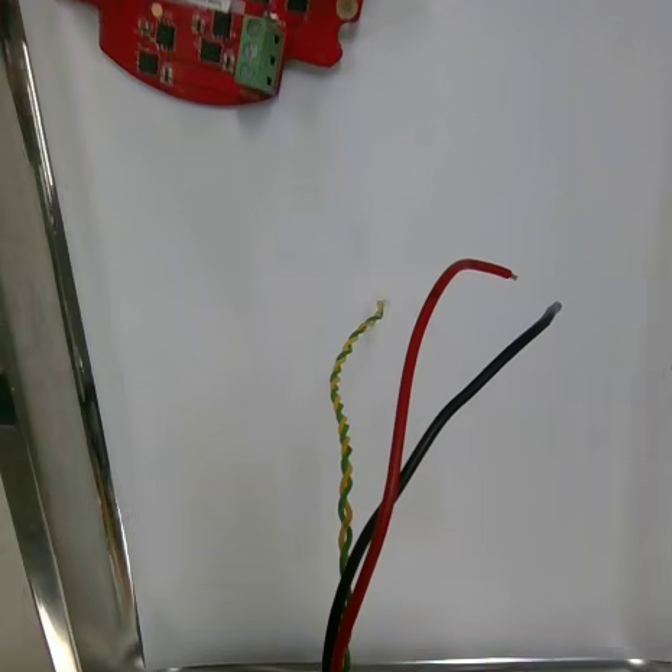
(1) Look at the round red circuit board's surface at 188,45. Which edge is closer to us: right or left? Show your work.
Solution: Normal (right, down, forward): [-0.11, 0.25, -0.96]
Result: The right edge.
